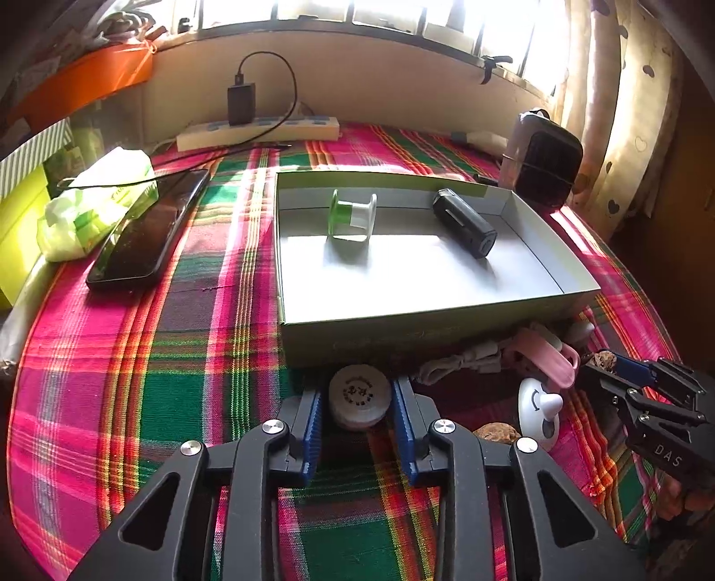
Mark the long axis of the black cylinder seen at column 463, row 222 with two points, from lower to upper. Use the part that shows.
column 491, row 252 and column 434, row 194
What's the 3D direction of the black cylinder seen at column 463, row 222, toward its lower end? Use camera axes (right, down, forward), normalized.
[0.41, 0.74, -0.54]
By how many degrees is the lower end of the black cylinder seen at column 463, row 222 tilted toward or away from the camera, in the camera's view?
toward by 31°
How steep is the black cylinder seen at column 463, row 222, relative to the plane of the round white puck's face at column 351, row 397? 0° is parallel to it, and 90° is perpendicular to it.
2°
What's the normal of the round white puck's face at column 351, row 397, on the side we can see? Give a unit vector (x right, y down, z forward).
[0.02, -0.63, -0.77]
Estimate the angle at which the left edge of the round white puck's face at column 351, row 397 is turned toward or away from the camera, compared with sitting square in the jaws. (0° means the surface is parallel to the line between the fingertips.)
0°
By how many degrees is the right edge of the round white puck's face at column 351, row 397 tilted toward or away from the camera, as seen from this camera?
0°
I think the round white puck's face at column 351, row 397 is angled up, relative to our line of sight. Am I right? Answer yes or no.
yes
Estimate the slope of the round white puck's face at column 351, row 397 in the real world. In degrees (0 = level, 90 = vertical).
8°
